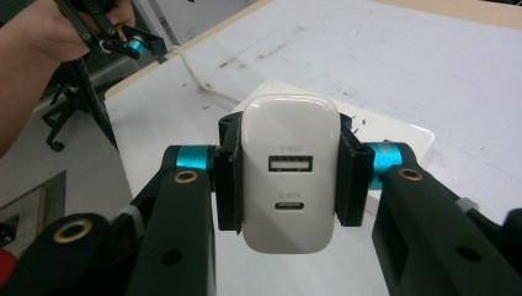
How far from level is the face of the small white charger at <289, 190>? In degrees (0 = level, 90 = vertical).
53 deg
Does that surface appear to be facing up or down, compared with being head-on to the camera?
Down
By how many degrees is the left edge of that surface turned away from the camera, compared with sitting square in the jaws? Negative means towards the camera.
3
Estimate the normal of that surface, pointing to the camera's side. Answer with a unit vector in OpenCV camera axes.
(-0.05, 0.18, -0.98)
